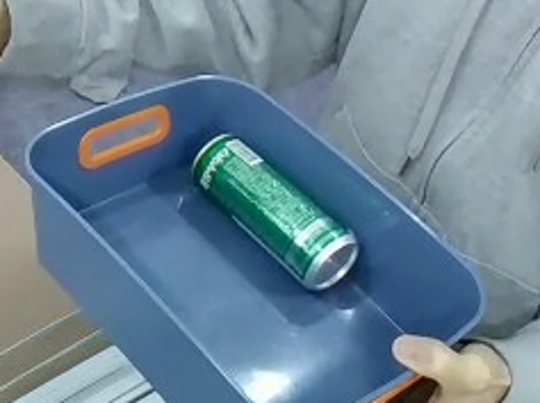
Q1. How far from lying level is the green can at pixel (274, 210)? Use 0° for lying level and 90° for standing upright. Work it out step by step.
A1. Ends: left (204, 147); right (343, 276)
Axis, right to left (right, down, forward): x=-0.63, y=-0.60, z=0.49
Up: x=0.13, y=-0.70, z=-0.70
Result: 1 deg

